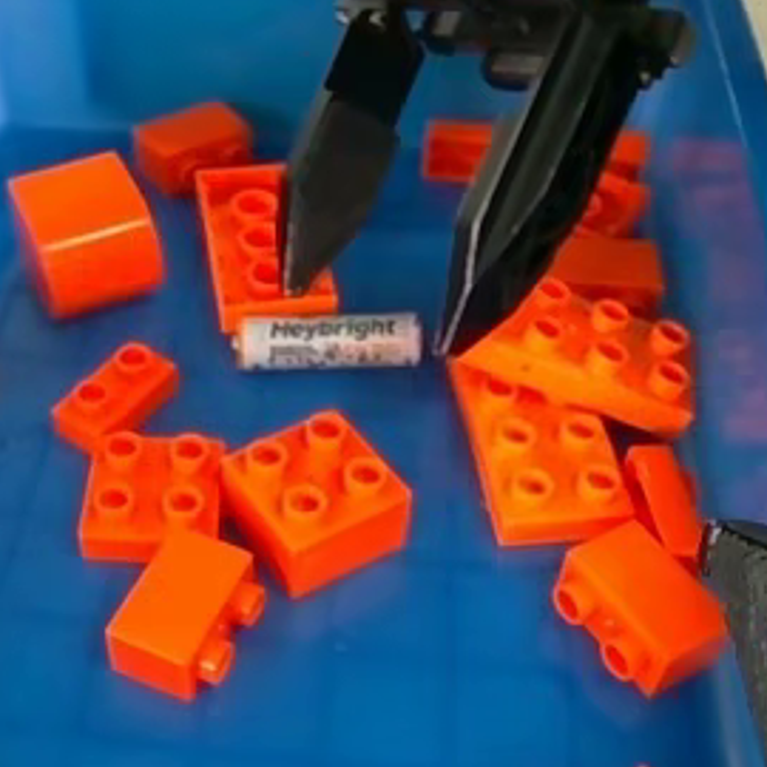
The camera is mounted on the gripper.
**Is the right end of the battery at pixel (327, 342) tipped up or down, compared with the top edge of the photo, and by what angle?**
up by 3 degrees

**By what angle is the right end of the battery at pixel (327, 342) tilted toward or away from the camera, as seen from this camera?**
away by 4 degrees

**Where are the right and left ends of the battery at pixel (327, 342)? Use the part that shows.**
(422, 337) and (234, 346)

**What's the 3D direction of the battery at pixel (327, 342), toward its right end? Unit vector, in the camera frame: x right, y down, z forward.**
x=0.99, y=-0.04, z=0.12

